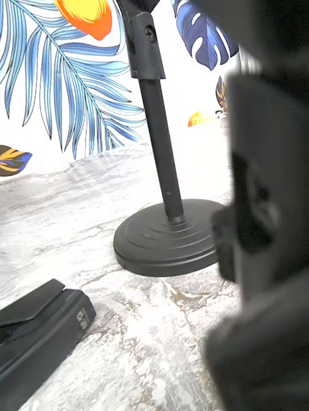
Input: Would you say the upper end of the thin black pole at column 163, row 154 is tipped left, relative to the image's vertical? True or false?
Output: true
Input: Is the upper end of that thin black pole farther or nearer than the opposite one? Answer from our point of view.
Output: nearer
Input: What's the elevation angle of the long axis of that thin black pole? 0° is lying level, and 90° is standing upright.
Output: 84 degrees
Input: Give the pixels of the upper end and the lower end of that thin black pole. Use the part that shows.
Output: column 149, row 79 and column 176, row 221
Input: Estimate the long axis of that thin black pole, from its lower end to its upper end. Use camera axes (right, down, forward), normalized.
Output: (-0.16, -0.93, -0.33)
